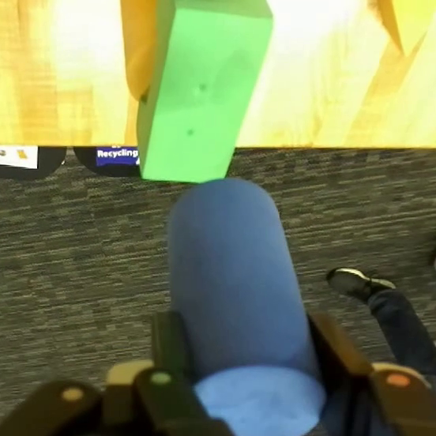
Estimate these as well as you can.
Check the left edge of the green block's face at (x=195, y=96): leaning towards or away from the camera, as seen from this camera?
towards the camera
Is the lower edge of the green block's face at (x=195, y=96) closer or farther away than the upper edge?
farther away
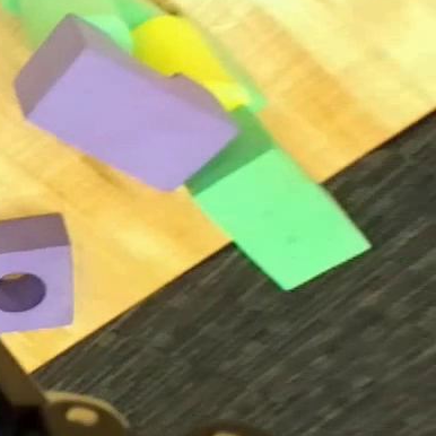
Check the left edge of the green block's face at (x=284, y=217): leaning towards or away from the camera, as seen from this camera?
towards the camera
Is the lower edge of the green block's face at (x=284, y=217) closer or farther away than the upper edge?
farther away
